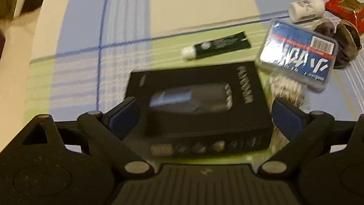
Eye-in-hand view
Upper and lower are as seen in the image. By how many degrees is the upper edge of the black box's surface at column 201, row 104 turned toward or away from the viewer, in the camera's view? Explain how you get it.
Normal (right, down, forward): [-0.13, -0.58, -0.81]
Result: away by 35 deg
